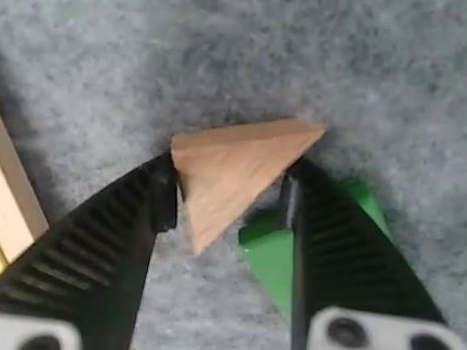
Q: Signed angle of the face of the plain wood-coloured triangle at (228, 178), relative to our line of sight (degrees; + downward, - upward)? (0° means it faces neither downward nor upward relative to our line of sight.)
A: 36
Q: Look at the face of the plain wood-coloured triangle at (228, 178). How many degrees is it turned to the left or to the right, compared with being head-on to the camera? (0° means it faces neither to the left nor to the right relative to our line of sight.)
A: right by 3°
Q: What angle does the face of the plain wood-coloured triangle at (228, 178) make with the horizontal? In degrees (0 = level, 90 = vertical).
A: 3°
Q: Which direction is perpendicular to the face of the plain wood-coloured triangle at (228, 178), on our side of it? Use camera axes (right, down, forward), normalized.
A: x=0.06, y=0.58, z=-0.82
